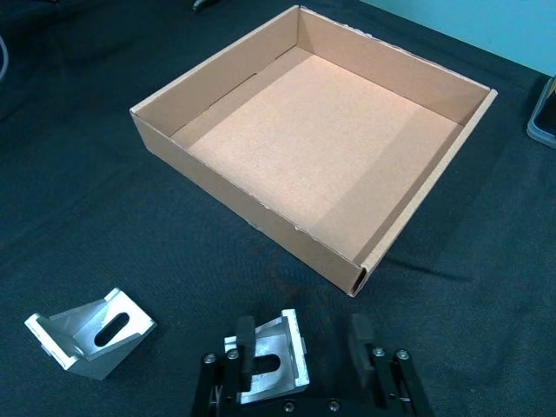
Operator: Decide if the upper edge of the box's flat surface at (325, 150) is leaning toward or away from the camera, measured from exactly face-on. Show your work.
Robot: Normal (right, down, forward): (0.03, -0.55, -0.84)
Result: Away
